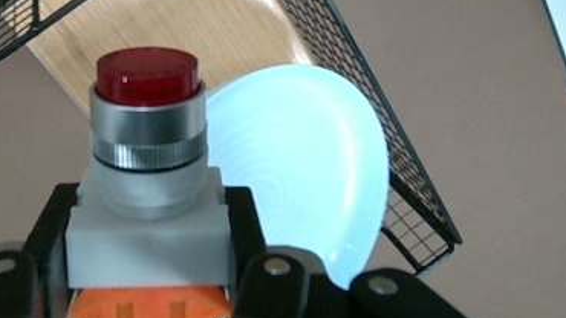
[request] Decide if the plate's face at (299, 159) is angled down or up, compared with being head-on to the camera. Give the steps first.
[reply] Normal (right, down, forward): x=0.37, y=0.49, z=-0.79
Result: Down
